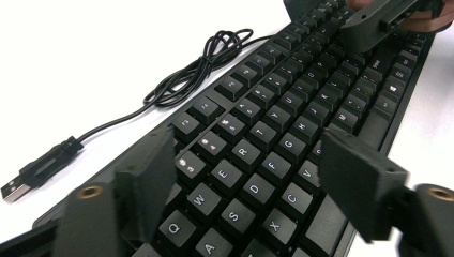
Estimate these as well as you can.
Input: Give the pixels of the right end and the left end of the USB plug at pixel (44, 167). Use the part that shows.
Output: (77, 141) and (4, 198)
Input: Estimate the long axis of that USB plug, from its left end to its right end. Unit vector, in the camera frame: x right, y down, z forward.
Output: (0.62, -0.67, 0.41)
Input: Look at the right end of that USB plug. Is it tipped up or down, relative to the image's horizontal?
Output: Up
